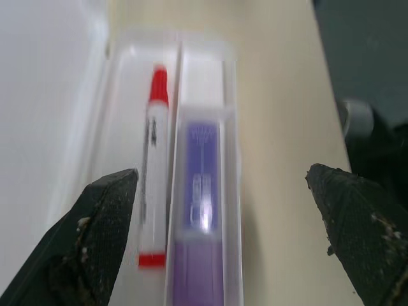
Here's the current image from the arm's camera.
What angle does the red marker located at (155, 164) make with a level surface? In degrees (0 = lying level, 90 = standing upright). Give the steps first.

Ends: upper (160, 64); lower (150, 268)
Axis, lower to upper (right, down, forward): (-0.01, -0.95, 0.32)
Up: (0.16, -0.37, -0.92)
Result: 3°

